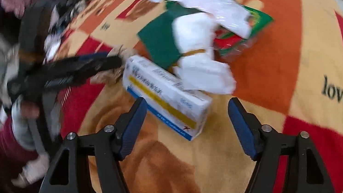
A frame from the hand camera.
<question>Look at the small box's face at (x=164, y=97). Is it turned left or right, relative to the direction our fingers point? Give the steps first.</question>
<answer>Normal (right, down, forward): [-0.61, 0.17, -0.77]
Fingers: [0.09, -0.47, 0.88]
Result: left</answer>
